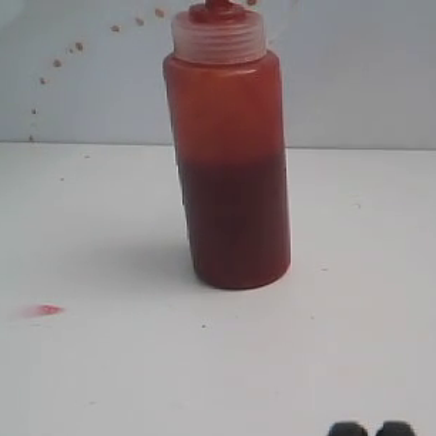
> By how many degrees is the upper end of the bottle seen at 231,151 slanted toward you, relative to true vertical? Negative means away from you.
-3
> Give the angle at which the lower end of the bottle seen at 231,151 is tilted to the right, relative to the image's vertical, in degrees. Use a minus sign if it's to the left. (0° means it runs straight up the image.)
7
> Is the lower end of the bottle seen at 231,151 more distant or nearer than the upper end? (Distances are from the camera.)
more distant
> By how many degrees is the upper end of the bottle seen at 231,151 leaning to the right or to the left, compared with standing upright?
1° left
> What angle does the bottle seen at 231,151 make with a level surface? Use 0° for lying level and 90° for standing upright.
87°
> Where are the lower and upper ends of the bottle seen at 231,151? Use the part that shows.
247,288 and 213,0
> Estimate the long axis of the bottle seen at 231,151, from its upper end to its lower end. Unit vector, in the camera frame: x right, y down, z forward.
x=0.11, y=0.91, z=0.40
